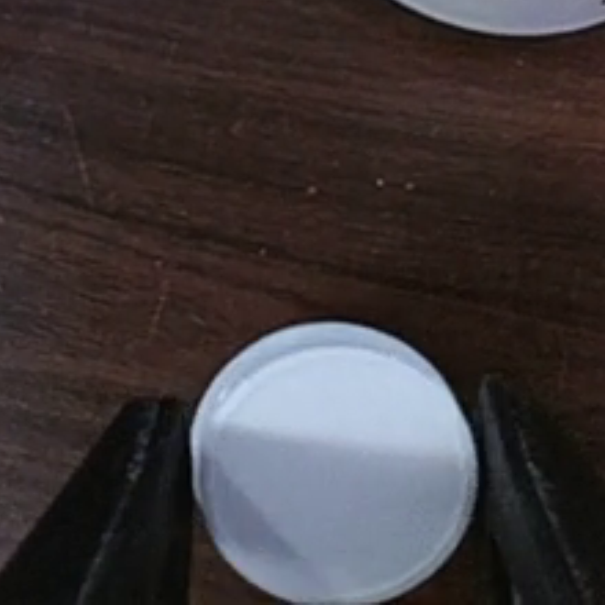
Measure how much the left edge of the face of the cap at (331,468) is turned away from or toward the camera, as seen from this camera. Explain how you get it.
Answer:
Normal (right, down, forward): x=-0.05, y=-0.06, z=-1.00
Result: away by 1 deg
